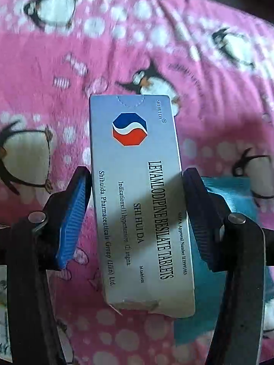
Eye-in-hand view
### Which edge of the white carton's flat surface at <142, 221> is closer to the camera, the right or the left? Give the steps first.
Normal (right, down, forward): x=0.12, y=-0.23, z=-0.97
Result: the left edge

